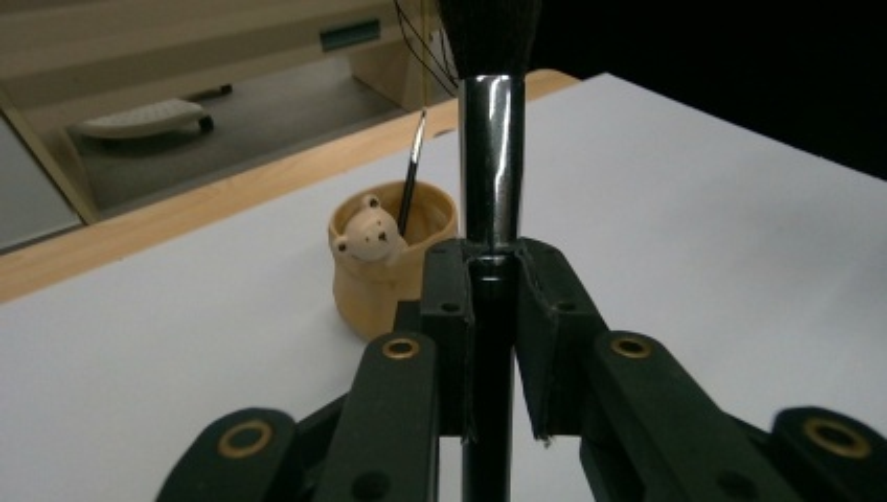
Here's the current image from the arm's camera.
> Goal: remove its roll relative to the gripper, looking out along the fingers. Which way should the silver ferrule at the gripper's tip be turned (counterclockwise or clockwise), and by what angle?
Turn it 1° counterclockwise
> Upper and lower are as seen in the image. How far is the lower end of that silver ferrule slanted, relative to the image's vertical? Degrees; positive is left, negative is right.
2
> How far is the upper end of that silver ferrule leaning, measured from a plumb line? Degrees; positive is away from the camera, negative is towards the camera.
31
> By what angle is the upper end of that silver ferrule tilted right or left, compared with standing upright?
2° left
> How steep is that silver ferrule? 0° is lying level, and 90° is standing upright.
59°
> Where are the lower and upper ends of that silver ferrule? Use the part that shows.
[489, 254] and [496, 76]
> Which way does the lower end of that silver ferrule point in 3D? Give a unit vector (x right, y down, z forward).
x=-0.02, y=0.98, z=0.21
